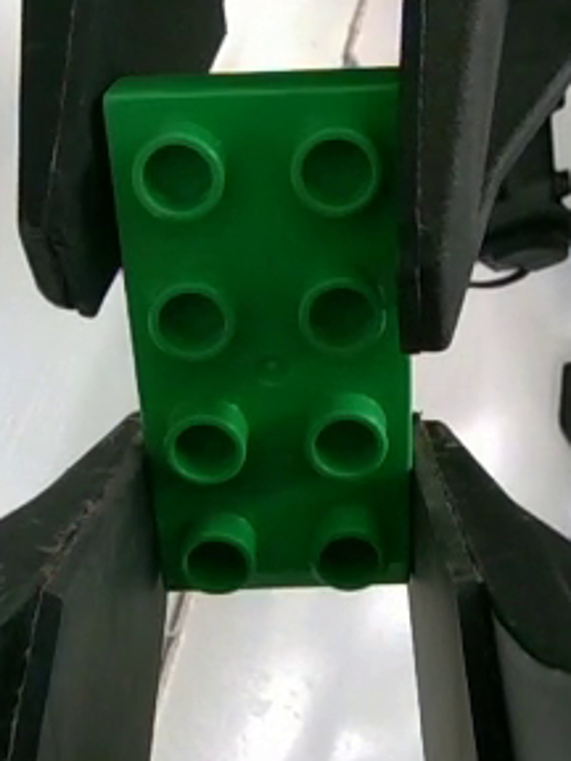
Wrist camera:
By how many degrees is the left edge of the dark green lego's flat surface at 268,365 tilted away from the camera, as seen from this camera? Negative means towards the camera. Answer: 5
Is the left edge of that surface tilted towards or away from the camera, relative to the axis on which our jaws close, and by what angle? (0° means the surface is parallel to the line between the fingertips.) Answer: Away by 2 degrees.
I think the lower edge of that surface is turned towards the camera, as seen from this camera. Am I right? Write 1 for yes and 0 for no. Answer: 0
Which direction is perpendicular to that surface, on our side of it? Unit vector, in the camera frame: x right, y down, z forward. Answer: x=-0.07, y=0.45, z=-0.89
